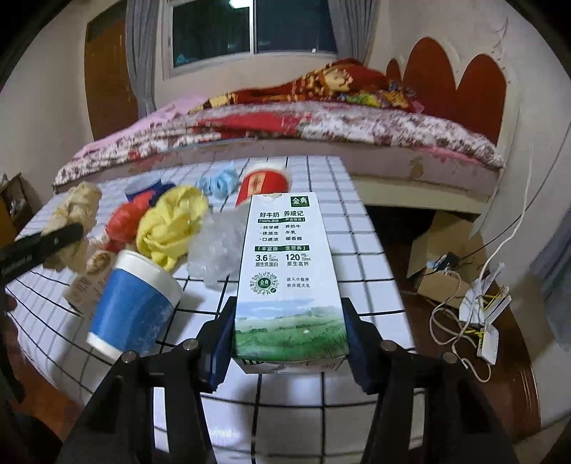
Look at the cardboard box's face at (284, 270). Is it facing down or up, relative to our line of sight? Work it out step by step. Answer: Normal (right, down, forward): (-0.03, -0.72, -0.69)
Result: up
